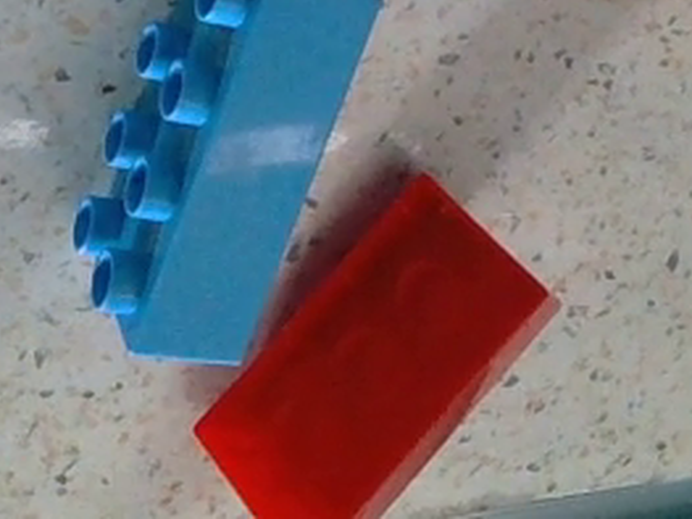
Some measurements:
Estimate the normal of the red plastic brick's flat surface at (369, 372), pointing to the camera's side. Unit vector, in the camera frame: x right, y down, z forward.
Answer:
(-0.36, -0.19, -0.91)
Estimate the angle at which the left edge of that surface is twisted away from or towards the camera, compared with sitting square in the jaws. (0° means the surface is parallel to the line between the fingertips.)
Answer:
away by 21 degrees
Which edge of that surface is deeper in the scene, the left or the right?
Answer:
left
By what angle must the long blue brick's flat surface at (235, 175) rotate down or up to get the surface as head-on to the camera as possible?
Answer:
turn it up by 29 degrees
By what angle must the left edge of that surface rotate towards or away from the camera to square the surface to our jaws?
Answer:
turn it away from the camera by 22 degrees
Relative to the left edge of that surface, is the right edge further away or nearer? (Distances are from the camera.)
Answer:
further away
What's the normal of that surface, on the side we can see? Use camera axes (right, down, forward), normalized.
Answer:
(0.37, 0.52, -0.77)
